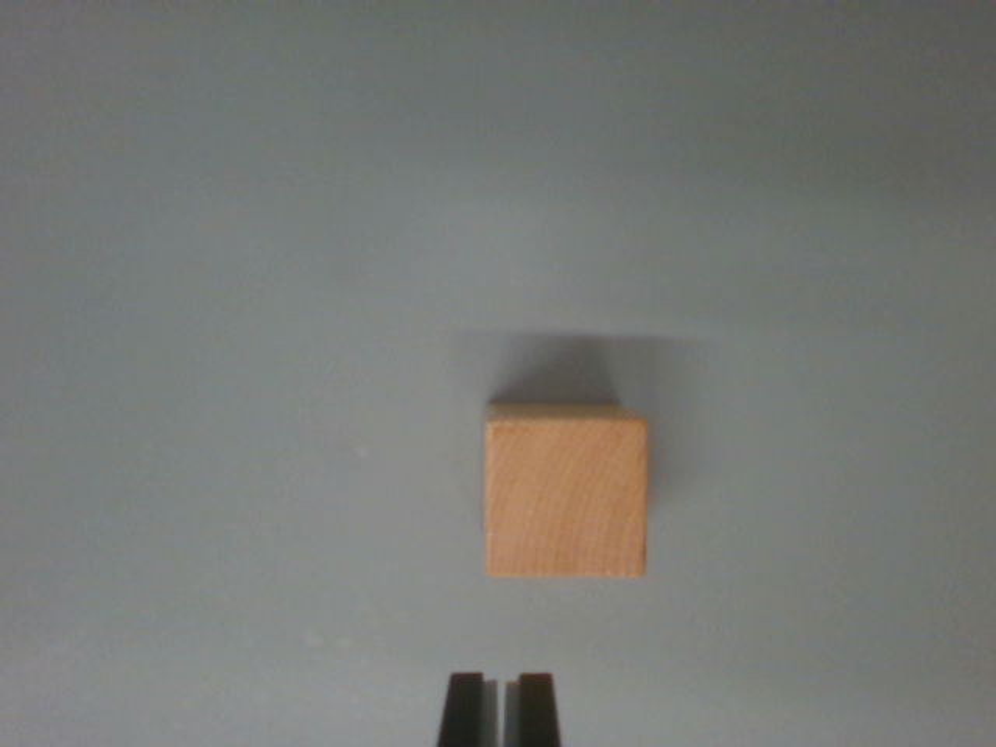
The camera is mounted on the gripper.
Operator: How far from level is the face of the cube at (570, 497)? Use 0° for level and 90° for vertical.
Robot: 1°
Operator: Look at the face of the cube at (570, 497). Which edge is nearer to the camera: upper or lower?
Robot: upper
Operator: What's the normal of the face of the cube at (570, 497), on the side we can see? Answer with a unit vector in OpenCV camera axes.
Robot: x=0.02, y=0.08, z=-1.00
